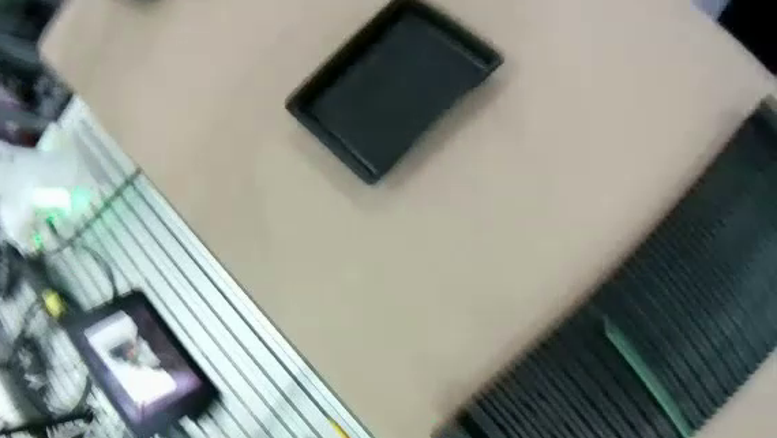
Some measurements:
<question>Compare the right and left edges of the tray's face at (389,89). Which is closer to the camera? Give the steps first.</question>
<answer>Normal (right, down, forward): x=-0.22, y=-0.16, z=-0.96
Result: right</answer>
